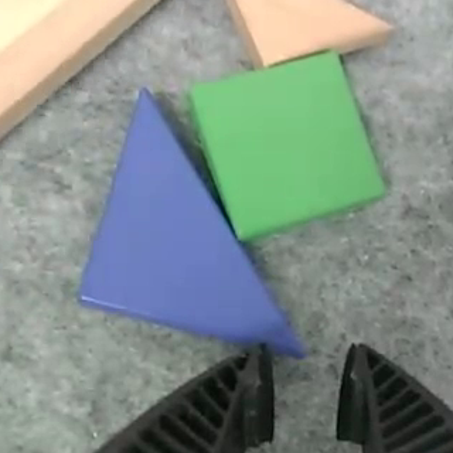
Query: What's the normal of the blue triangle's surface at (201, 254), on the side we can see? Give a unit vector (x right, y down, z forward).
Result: [0.05, -0.17, -0.98]
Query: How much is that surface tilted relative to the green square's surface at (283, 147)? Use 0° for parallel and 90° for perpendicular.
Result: 1°.
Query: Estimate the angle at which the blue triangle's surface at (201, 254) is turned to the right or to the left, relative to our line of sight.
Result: 1° to the right.
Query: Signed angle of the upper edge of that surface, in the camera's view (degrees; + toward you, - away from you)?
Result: -8
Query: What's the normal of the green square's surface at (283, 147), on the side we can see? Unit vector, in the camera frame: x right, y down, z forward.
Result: [0.07, -0.17, -0.98]
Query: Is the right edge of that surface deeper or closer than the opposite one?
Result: Deeper.
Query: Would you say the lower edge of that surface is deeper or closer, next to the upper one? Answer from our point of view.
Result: Closer.
